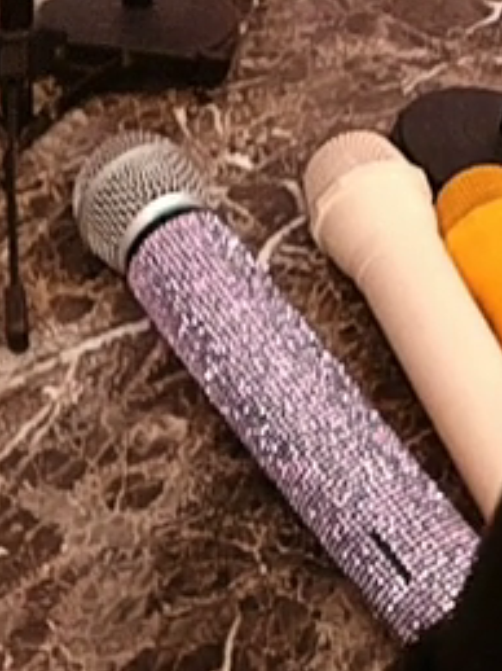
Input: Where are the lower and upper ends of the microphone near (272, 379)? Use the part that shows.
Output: (457, 603) and (98, 148)
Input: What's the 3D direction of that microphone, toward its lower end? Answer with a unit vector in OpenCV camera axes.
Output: x=0.54, y=0.67, z=-0.51
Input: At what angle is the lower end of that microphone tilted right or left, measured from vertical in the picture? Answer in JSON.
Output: {"direction": "right", "degrees": 38}
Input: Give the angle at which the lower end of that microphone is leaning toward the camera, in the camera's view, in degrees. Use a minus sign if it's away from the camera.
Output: 31
